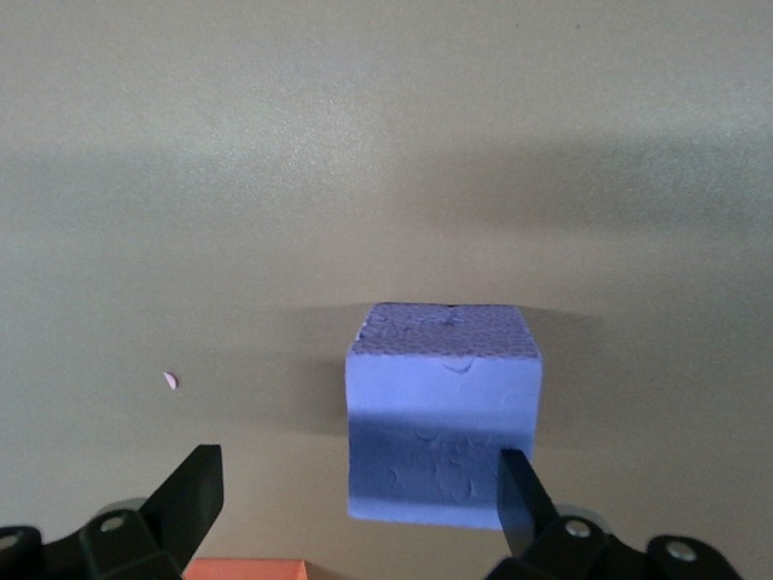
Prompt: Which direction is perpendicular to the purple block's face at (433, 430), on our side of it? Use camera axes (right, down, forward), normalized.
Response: [-0.11, 0.23, -0.97]

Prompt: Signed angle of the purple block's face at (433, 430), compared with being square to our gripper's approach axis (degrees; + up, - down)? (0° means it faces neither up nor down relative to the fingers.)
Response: -9

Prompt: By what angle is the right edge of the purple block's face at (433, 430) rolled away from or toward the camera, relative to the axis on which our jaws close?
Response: Toward by 6 degrees.

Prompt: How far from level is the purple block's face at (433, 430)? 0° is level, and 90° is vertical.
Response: 2 degrees.

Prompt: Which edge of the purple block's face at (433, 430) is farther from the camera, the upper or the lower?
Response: Lower.

